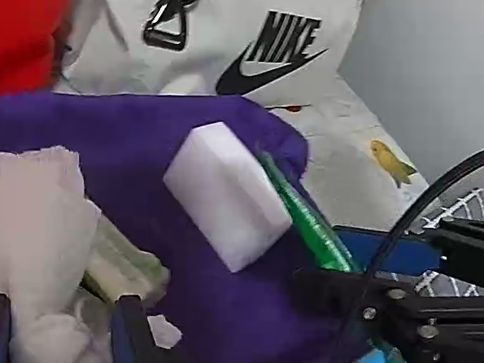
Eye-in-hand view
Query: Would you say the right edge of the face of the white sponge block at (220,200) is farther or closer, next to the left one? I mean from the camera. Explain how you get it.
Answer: Normal (right, down, forward): x=-0.55, y=0.23, z=-0.80
Result: Closer.
